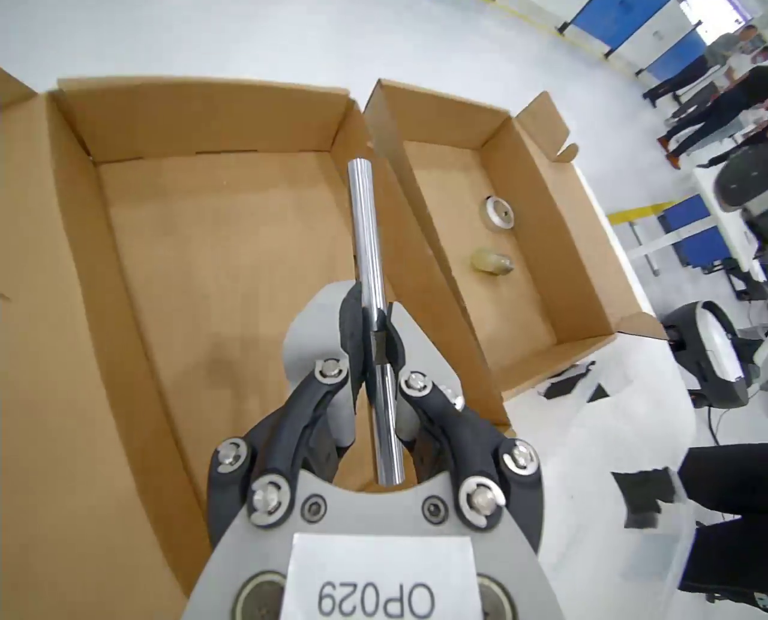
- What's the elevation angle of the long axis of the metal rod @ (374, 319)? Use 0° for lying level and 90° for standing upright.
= 9 deg
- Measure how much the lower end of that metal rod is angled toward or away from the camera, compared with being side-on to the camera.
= toward the camera by 4 deg
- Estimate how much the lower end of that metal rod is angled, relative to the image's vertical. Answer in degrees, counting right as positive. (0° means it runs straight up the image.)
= 6
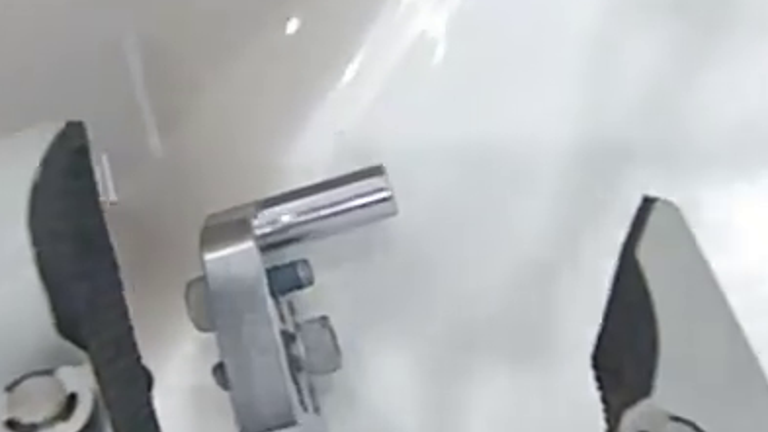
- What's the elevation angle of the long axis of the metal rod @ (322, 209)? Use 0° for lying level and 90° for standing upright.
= 6 deg
